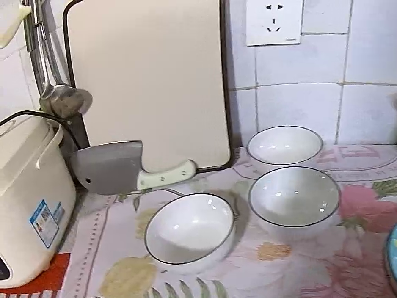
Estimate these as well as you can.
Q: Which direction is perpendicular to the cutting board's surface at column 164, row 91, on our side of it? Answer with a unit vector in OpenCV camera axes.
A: [-0.16, 0.40, -0.90]
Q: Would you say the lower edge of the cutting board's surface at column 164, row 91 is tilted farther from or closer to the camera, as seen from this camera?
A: Farther from the camera.
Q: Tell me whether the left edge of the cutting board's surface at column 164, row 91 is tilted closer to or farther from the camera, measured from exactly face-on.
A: Farther from the camera.
